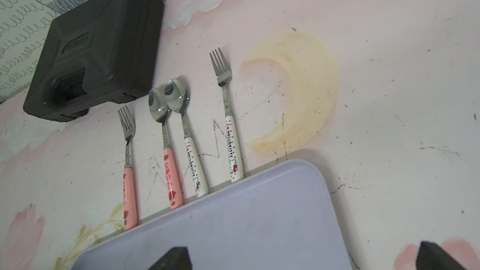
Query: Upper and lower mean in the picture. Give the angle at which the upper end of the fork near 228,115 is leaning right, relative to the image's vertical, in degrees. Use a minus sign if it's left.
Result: -8
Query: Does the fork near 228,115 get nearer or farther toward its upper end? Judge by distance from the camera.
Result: Farther.
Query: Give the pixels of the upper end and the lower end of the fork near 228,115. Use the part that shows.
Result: 219,47 and 238,180
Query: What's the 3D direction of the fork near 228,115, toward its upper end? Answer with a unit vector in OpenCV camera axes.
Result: x=-0.15, y=-0.88, z=0.44
